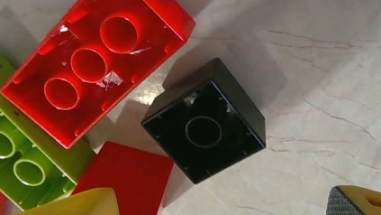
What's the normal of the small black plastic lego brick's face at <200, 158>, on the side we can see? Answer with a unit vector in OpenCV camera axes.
x=-0.15, y=0.46, z=-0.87
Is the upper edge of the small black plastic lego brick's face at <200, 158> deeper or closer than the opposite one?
closer
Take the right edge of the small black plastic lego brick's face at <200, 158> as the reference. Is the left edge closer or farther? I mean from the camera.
farther
